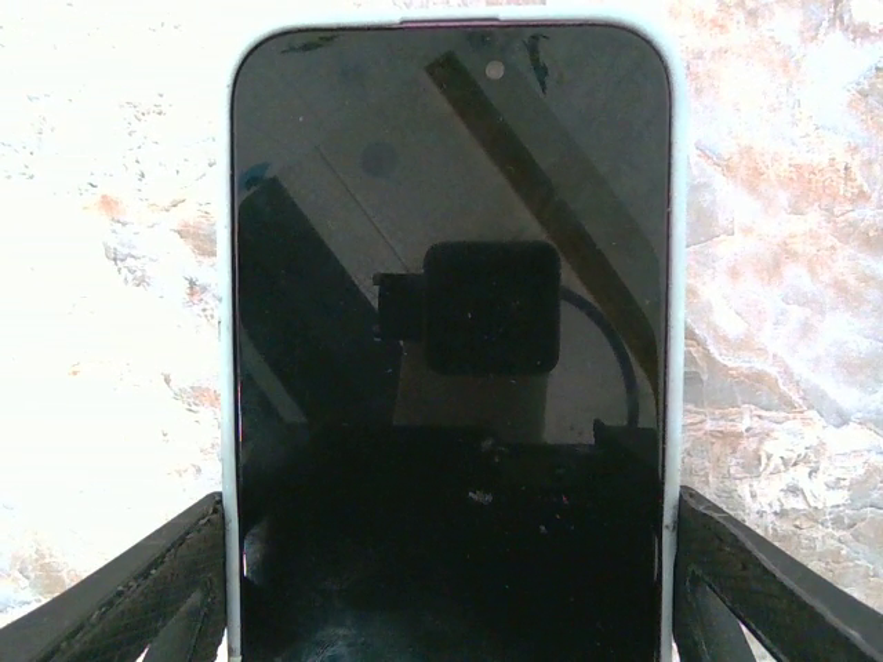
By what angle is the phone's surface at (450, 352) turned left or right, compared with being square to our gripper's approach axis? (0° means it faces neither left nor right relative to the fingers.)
Left by 2°
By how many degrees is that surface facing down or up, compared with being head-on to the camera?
Down by 4°
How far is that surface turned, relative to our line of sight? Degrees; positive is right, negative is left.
-1
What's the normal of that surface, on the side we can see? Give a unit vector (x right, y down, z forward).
(-0.03, 0.02, -1.00)
